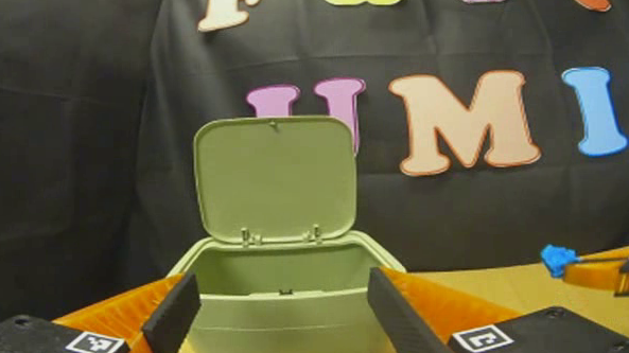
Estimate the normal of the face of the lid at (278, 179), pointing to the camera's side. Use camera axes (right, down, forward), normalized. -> x=0.16, y=0.23, z=-0.96
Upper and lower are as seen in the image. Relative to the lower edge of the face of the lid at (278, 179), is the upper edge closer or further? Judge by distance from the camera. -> Closer
